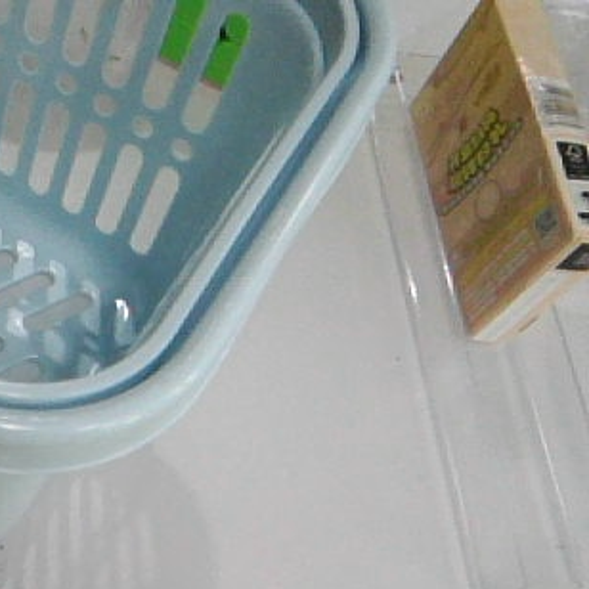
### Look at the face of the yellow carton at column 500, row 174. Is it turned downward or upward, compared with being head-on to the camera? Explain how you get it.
Normal (right, down, forward): [-0.91, -0.08, -0.41]
Result: Up.

